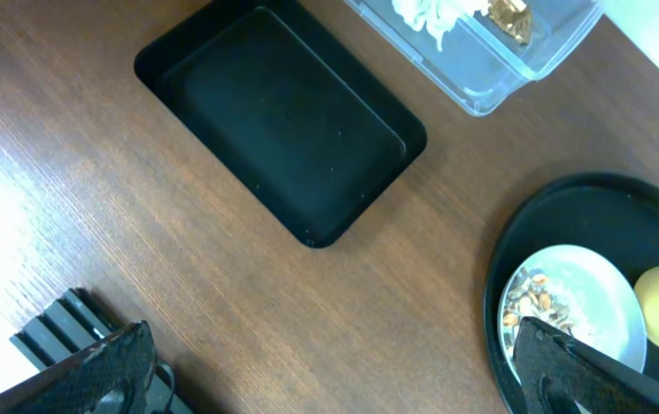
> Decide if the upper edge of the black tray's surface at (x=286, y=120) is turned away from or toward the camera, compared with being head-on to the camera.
Away from the camera.
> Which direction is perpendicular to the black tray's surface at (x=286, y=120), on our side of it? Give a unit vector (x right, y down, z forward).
x=0.16, y=-0.19, z=-0.97
